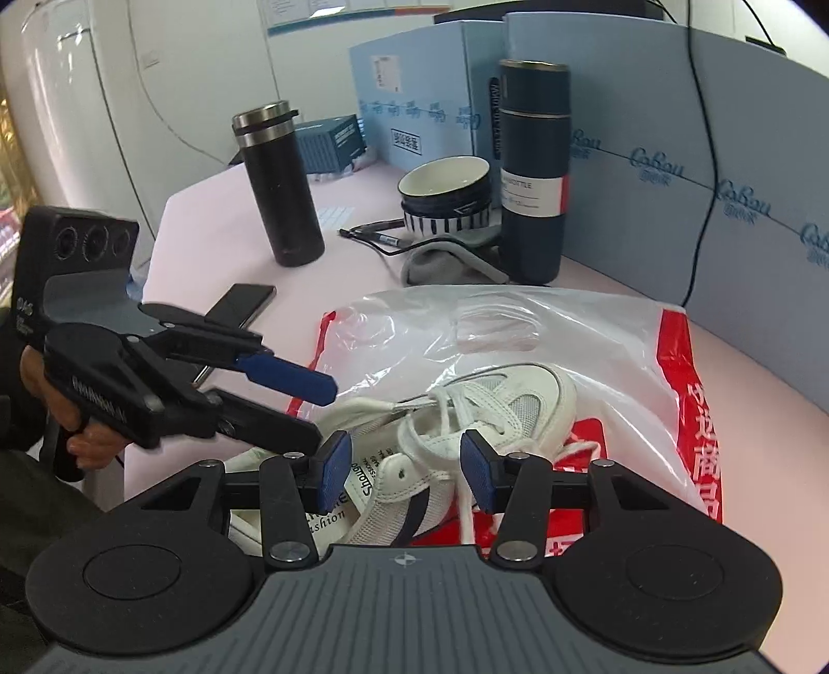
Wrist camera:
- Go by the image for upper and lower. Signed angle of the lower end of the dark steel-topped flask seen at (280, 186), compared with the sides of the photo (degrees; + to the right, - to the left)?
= 17
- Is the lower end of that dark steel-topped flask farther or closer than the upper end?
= Farther.
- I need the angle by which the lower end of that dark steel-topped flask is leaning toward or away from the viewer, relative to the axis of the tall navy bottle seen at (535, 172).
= 2° toward the viewer.
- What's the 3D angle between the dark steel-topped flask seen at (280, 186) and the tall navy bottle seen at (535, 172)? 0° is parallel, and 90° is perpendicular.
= 2°.
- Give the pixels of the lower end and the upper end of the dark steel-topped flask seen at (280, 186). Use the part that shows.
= (305, 265) and (258, 107)
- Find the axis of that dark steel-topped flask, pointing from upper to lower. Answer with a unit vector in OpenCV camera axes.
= (0.13, 0.75, 0.65)
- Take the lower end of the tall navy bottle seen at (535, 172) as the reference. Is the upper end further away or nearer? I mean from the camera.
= Nearer.
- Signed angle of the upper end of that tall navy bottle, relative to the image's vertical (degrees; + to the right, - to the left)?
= 1
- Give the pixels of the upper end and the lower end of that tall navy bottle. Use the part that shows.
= (534, 60) and (529, 285)
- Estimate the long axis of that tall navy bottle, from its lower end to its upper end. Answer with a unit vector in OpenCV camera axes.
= (-0.10, -0.74, -0.67)
